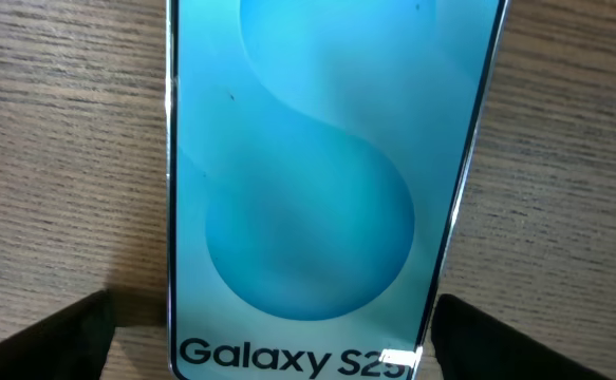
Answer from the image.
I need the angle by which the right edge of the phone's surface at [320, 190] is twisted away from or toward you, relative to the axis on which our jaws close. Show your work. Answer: Normal (right, down, forward): (0.10, 0.27, -0.96)
Line between the fingertips: (1.00, 0.01, 0.09)
Result: 1° away
